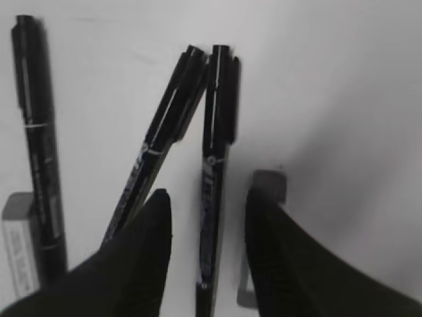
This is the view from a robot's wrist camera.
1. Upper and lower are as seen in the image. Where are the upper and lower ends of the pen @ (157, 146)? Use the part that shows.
(204, 51) and (106, 245)
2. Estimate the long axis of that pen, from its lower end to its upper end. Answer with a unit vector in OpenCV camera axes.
[0.47, -0.84, -0.26]
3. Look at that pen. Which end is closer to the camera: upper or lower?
The upper end
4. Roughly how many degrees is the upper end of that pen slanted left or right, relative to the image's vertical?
Right by 27 degrees
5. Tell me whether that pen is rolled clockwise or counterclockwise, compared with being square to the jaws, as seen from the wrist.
Clockwise
